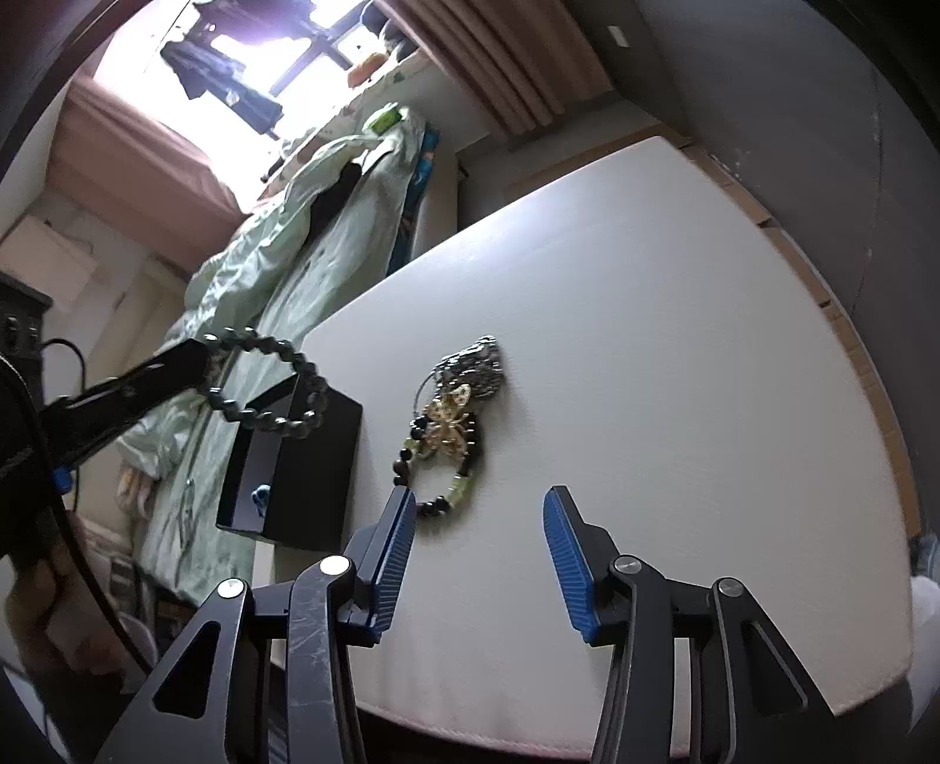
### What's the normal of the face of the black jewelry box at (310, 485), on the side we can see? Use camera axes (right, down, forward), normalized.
(0.83, -0.25, -0.49)

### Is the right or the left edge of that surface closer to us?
The left edge

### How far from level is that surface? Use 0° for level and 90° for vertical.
88 degrees

